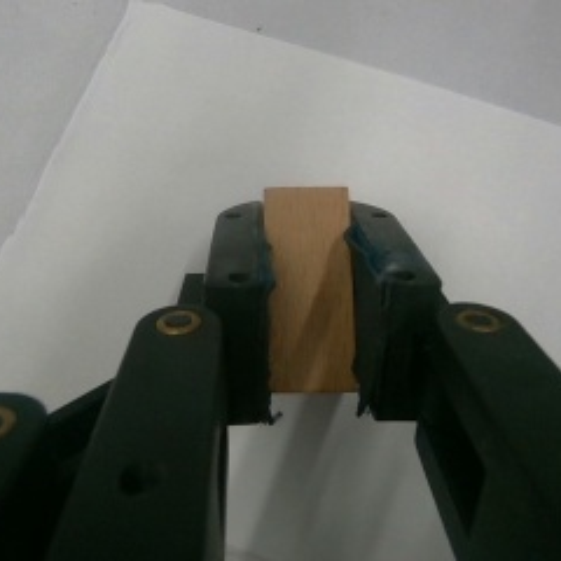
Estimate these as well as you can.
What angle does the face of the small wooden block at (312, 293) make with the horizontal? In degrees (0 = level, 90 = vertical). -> 8°
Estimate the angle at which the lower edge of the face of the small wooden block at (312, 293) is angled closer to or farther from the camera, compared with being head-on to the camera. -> 1° farther from the camera
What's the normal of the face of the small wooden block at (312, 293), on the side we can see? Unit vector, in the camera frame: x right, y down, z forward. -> (-0.03, 0.00, -1.00)
